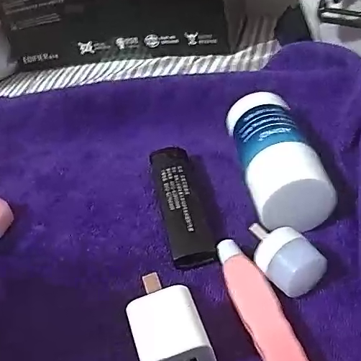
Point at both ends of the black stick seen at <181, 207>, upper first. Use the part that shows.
<164, 148> and <198, 266>
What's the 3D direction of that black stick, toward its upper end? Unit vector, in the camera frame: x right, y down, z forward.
(-0.20, -0.66, 0.73)
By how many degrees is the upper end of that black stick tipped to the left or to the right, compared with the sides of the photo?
Left by 16 degrees.
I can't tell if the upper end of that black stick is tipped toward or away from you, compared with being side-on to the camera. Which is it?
Away.
